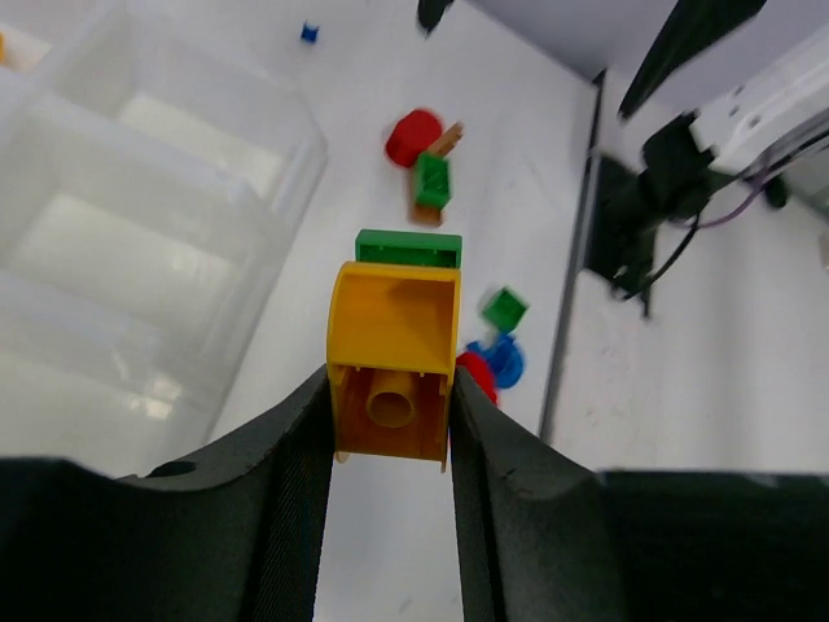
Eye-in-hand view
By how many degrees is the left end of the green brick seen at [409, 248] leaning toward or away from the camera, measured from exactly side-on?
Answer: 4 deg away
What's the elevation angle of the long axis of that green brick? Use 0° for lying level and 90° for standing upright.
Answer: 25 deg
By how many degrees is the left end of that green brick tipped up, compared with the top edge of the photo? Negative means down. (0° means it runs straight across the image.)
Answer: 5
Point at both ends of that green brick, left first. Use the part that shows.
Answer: [356, 243] and [461, 253]
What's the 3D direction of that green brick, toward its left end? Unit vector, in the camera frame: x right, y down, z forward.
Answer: x=-0.99, y=-0.10, z=0.05
